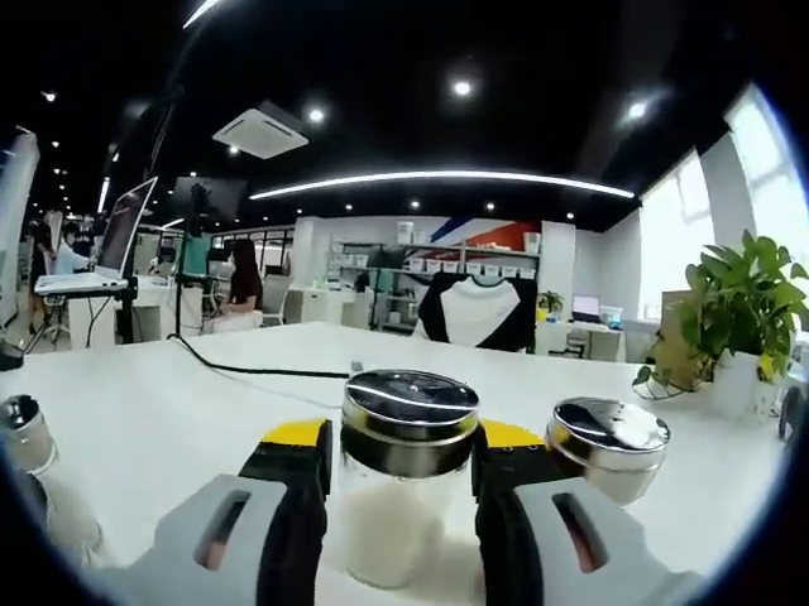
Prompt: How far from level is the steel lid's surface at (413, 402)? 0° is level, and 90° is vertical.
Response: 5°

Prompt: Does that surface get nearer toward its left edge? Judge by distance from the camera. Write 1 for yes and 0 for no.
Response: 1

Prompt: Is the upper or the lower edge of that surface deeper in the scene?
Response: upper

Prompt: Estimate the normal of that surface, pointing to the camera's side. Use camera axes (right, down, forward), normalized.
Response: x=0.13, y=-0.98, z=-0.14

